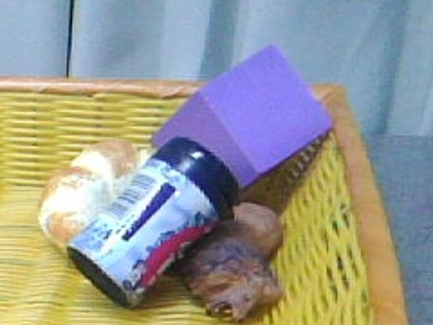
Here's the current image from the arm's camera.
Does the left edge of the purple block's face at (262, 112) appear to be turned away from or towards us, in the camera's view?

Towards us.

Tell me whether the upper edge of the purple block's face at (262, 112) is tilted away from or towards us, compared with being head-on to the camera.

Away from us.

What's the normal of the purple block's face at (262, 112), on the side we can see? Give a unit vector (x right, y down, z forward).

[0.40, -0.41, -0.82]

